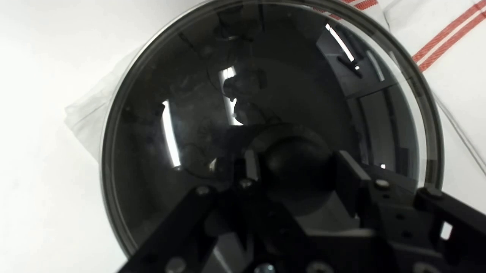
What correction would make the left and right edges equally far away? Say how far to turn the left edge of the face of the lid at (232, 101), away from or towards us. turn it away from us by 4 deg
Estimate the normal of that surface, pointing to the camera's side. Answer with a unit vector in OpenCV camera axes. [0.12, 0.01, -0.99]
